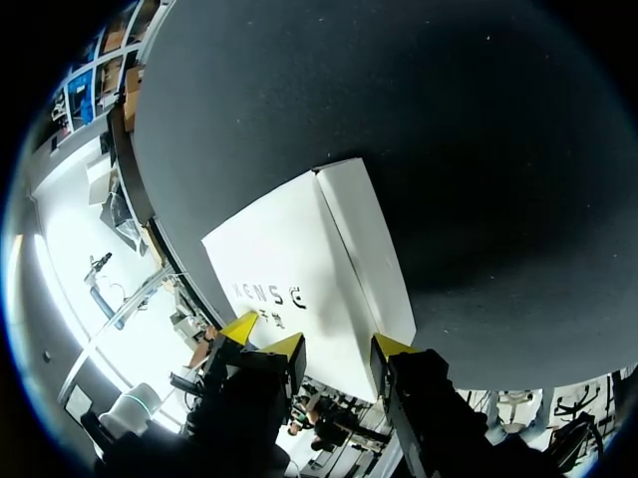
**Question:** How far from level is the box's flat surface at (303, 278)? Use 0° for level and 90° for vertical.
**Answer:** 12 deg.

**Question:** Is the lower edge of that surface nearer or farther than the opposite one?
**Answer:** Farther.

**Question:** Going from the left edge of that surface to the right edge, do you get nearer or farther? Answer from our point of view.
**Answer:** Nearer.

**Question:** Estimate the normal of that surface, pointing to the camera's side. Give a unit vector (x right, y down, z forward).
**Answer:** (-0.64, 0.30, -0.70)

